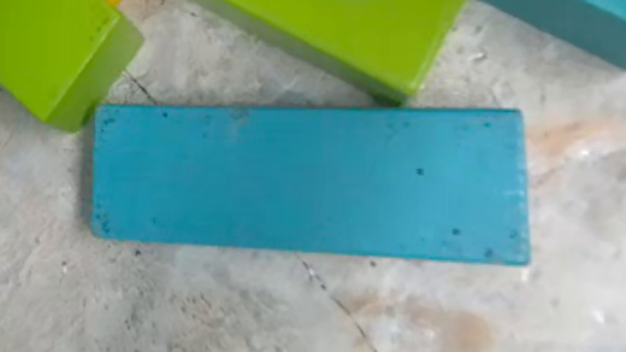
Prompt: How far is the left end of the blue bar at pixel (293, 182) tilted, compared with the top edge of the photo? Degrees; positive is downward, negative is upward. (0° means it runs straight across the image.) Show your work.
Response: Ends: left (93, 170); right (527, 196)
Result: -3

